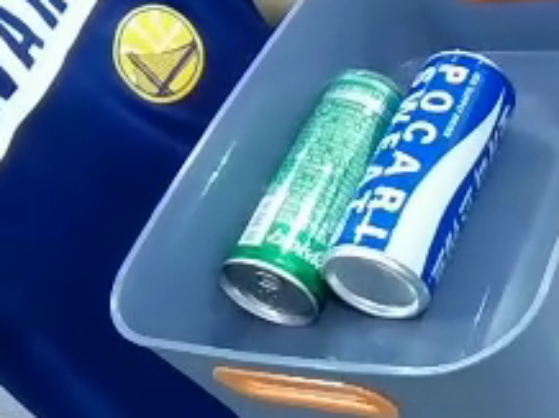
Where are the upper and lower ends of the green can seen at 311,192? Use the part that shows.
371,71 and 256,315
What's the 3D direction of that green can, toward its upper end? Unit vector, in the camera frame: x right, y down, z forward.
(0.36, -0.79, 0.50)
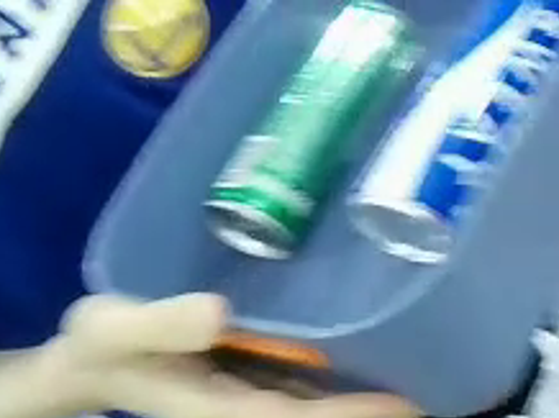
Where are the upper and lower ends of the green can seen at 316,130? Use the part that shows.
400,12 and 241,252
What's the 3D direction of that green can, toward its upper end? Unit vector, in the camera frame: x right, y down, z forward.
(0.48, -0.82, 0.31)
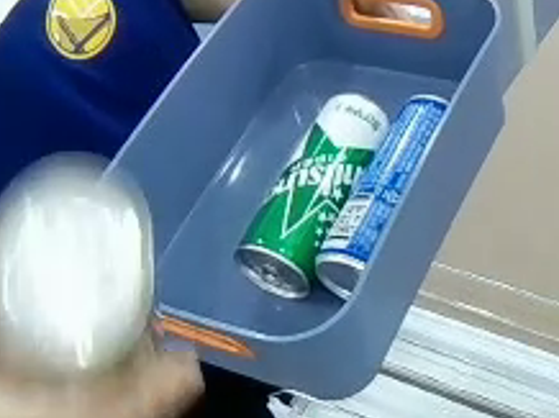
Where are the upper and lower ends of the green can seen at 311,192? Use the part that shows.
366,99 and 258,287
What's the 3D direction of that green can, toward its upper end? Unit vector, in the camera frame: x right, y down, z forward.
(0.45, -0.79, 0.42)
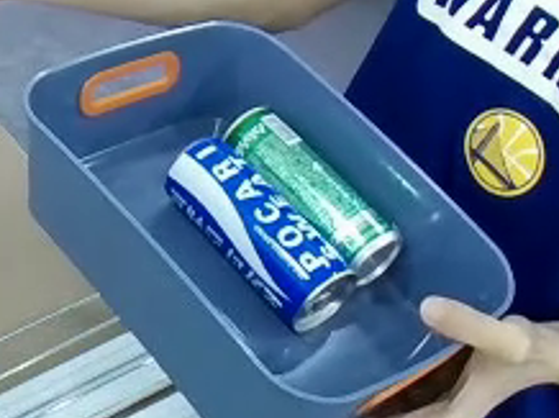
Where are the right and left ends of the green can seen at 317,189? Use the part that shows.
392,265 and 239,116
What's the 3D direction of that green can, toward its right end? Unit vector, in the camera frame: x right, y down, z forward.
(0.66, 0.67, -0.36)
